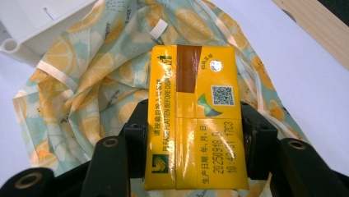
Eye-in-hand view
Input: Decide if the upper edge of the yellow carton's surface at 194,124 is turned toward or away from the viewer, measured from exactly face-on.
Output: Away from the viewer.
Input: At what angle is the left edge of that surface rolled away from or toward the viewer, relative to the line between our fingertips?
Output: 0°.
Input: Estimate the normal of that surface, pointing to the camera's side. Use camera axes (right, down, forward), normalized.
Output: [0.01, -0.29, -0.96]
